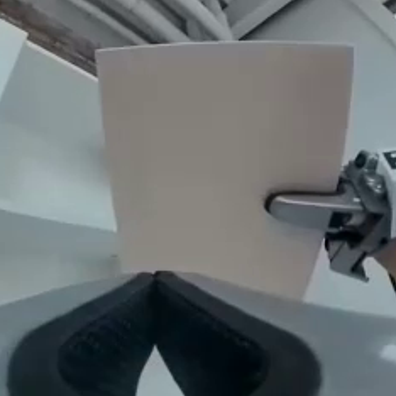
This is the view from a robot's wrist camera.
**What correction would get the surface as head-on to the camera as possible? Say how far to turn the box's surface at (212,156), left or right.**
Turn it left by 4°.

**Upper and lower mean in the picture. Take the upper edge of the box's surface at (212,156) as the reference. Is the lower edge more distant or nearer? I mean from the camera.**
More distant.

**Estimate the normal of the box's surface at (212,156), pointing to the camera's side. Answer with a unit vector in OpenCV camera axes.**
(0.01, 0.45, -0.89)

